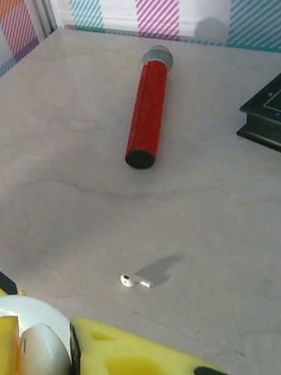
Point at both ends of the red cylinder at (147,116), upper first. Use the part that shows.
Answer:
(156,60) and (139,168)
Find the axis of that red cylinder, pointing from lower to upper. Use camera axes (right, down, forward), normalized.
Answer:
(0.12, -0.80, 0.59)
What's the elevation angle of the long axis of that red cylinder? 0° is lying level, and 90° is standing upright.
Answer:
2°
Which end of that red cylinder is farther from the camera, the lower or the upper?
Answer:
the upper end
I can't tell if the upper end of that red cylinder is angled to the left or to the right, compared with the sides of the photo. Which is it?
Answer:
to the right
